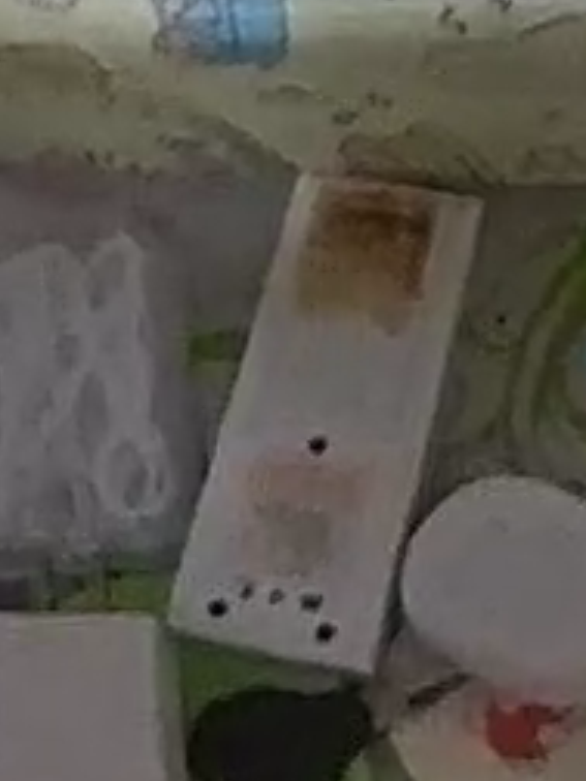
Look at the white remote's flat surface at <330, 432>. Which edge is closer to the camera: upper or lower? Lower
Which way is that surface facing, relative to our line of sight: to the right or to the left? Left
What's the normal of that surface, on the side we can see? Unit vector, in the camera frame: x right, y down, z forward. [-0.15, -0.35, -0.92]
